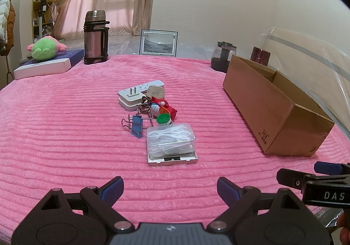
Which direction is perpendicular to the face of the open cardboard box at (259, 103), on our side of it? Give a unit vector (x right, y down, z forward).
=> (-0.99, -0.08, -0.14)
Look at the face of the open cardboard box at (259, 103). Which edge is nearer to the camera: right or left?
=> right
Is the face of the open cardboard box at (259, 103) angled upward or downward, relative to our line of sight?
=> up
